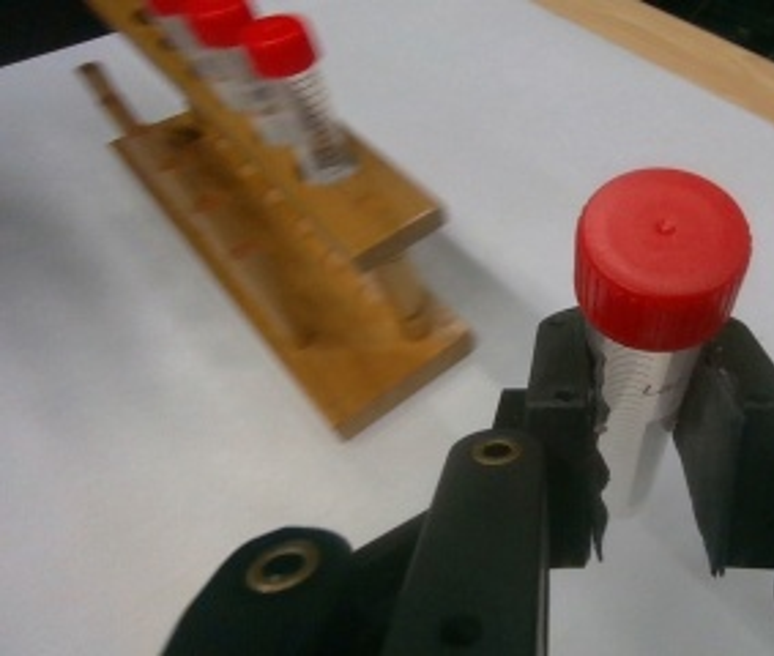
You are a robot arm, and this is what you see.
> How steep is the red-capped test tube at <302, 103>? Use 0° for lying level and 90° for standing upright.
89 degrees
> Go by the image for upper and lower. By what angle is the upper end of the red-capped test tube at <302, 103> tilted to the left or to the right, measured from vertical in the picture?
left by 21 degrees
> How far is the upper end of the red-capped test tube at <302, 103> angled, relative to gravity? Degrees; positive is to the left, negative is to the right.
0
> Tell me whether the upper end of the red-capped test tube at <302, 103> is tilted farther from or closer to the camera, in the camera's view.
closer
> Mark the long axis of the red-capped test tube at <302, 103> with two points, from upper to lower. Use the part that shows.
<268, 16> and <332, 181>
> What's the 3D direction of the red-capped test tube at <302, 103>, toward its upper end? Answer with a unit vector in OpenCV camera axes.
(-0.23, -0.59, -0.78)
